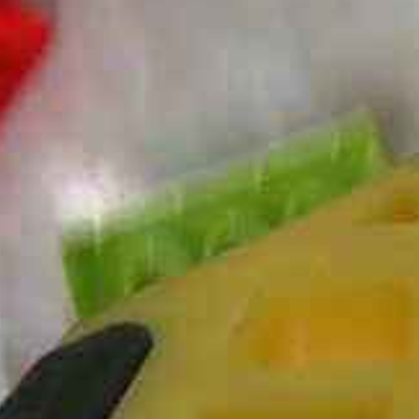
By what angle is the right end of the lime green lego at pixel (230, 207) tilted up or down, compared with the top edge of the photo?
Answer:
23 degrees up
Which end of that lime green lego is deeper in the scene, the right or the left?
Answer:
the left end
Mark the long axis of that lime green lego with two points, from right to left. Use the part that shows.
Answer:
(380, 142) and (62, 280)
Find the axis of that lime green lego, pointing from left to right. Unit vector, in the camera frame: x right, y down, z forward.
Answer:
(0.90, -0.35, -0.24)
